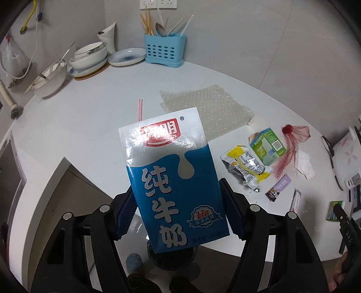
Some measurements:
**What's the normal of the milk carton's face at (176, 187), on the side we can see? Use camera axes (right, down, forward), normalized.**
[0.02, -0.17, -0.99]

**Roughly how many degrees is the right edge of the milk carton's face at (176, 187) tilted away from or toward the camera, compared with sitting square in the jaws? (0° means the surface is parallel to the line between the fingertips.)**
0 degrees

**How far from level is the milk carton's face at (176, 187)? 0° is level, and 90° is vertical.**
21 degrees

